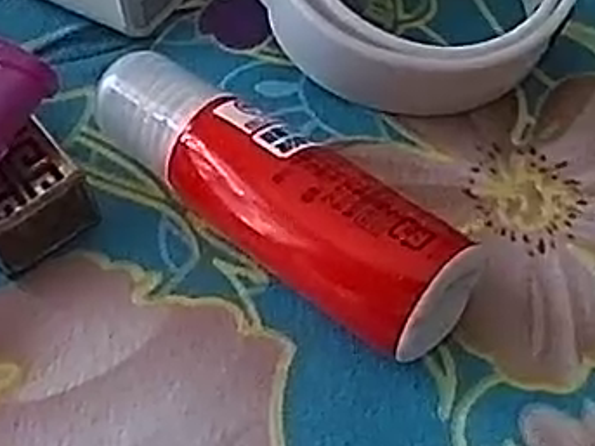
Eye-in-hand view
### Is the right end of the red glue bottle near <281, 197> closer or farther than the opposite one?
closer

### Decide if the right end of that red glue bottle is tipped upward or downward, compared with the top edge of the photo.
down

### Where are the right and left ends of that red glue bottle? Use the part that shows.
<457, 323> and <104, 73>

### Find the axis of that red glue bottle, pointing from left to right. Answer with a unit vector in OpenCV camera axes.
x=0.73, y=0.52, z=-0.45

